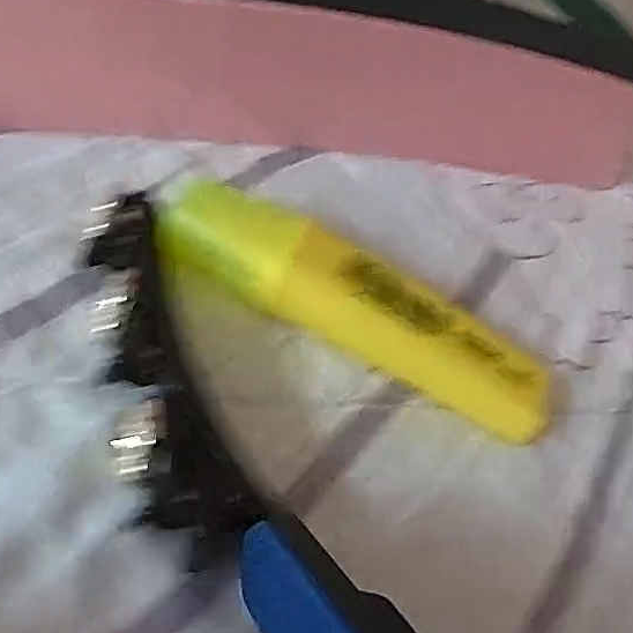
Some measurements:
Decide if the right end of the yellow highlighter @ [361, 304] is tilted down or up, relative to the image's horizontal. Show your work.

Ends: right [548, 419]; left [163, 200]
Result: down

